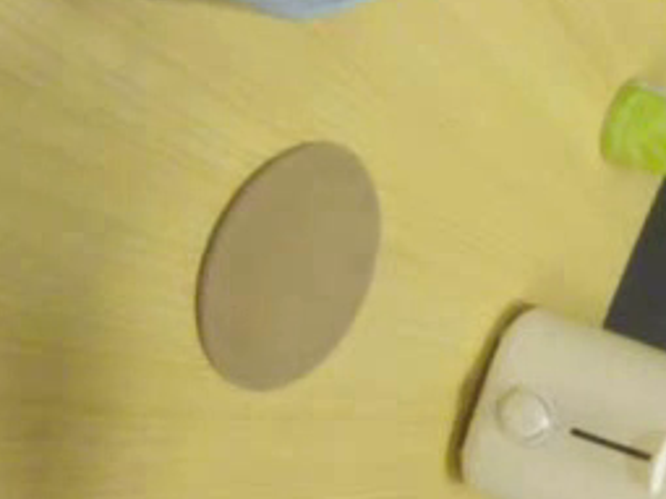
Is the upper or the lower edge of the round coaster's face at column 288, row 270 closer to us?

the upper edge

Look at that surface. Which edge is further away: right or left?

the right edge

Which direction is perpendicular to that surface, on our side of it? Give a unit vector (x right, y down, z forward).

(0.78, 0.32, -0.53)

